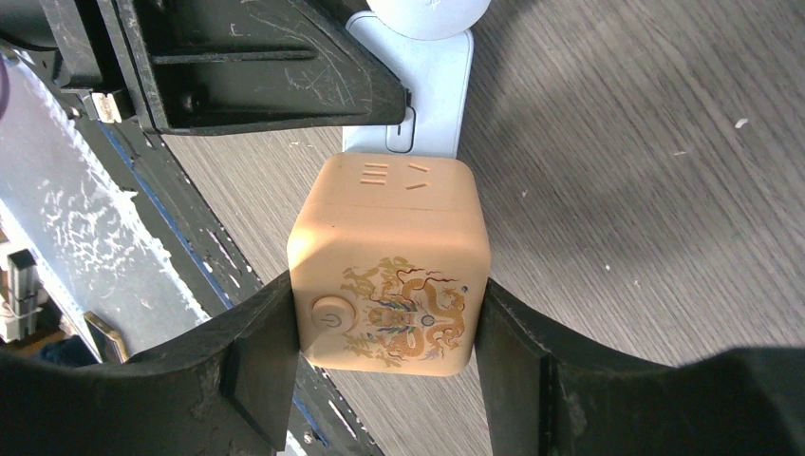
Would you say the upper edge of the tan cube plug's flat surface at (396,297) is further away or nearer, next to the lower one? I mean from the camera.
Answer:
Nearer
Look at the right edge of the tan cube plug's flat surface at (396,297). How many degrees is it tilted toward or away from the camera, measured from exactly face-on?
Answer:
Toward by 5°
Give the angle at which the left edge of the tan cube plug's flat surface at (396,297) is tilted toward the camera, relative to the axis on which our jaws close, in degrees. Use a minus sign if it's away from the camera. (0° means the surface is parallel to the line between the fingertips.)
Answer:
-4
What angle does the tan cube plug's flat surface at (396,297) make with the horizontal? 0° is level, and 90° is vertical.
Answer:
28°
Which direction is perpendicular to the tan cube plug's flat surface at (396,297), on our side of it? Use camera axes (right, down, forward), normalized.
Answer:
(-0.06, 0.49, -0.87)
